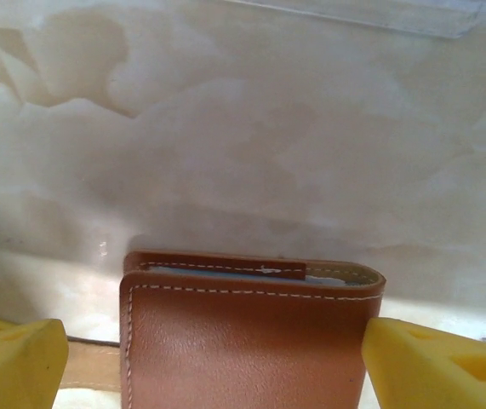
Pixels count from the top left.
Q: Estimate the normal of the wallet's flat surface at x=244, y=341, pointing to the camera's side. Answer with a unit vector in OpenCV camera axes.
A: (0.03, 0.30, -0.95)
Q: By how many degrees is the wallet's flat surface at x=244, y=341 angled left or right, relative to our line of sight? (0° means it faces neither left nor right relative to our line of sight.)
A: Right by 2 deg.
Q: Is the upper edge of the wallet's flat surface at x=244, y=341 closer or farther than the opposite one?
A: Closer.
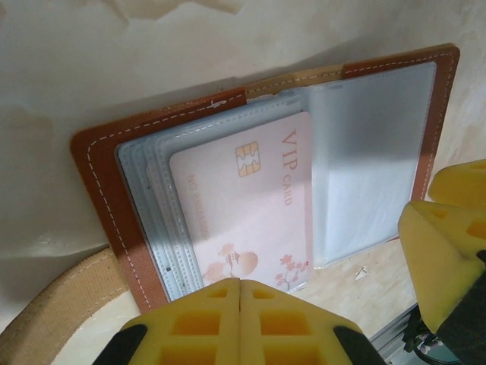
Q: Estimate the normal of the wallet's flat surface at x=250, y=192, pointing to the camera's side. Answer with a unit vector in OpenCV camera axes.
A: (0.44, 0.41, -0.80)
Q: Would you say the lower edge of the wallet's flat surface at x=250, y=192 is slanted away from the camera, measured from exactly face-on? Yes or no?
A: Yes.
